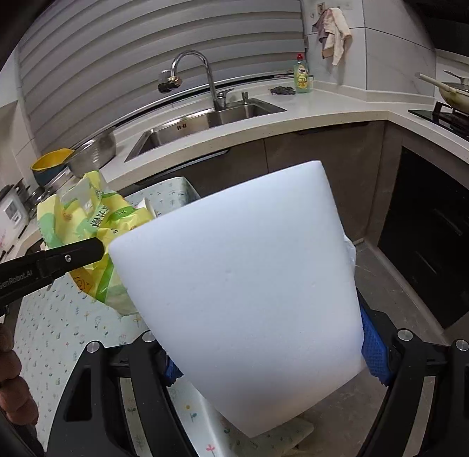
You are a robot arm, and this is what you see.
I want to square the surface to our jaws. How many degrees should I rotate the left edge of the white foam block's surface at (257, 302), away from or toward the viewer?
turn it 20° away from the viewer

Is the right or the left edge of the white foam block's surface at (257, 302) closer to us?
left

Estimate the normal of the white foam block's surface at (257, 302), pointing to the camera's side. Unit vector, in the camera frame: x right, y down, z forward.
[0.15, 0.06, -0.99]

